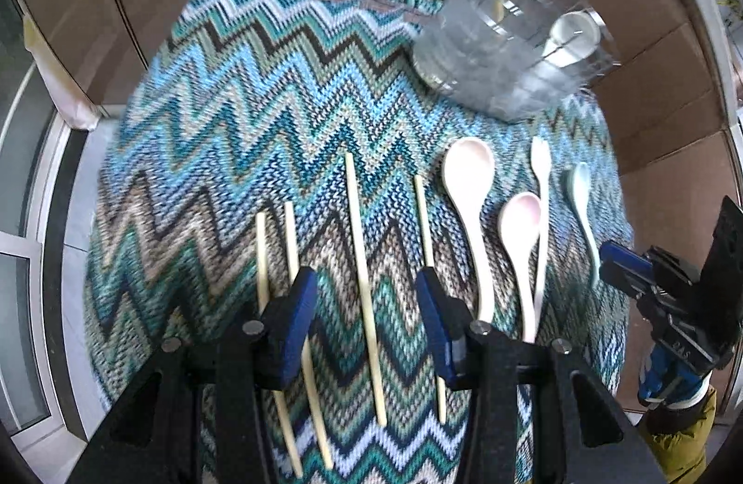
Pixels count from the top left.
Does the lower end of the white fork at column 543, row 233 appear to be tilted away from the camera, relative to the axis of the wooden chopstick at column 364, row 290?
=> No
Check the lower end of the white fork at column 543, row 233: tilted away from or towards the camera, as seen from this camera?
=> Towards
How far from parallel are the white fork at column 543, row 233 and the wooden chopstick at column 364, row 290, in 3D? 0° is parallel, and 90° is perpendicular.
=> 17 degrees
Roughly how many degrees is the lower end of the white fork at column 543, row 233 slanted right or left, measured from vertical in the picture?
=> Left by 2 degrees
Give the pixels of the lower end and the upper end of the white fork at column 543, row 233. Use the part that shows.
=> column 534, row 329 and column 540, row 136
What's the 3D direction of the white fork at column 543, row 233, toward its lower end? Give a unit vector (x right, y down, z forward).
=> [-0.16, 0.98, -0.11]
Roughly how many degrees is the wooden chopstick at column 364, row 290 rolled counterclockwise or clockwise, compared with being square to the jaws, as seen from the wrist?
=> Counterclockwise by 8 degrees
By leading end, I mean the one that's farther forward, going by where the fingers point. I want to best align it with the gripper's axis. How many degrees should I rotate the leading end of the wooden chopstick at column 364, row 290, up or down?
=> Turn it down by 63 degrees
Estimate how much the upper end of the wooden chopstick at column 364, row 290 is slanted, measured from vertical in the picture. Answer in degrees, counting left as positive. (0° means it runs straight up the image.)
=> 7
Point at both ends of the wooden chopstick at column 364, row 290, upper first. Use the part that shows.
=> column 348, row 152 and column 383, row 426
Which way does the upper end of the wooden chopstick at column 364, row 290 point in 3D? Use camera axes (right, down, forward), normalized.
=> [-0.12, -0.99, 0.05]
